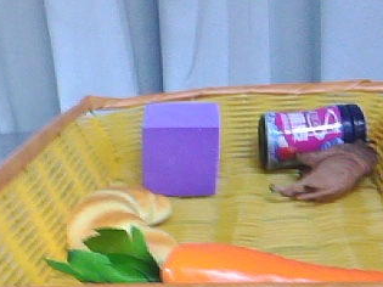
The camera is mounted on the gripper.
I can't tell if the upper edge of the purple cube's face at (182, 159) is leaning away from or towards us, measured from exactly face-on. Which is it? Towards.
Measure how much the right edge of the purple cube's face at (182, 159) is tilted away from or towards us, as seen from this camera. Towards by 1 degree.
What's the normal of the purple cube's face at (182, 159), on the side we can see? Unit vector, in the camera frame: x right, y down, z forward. x=0.00, y=0.35, z=-0.94
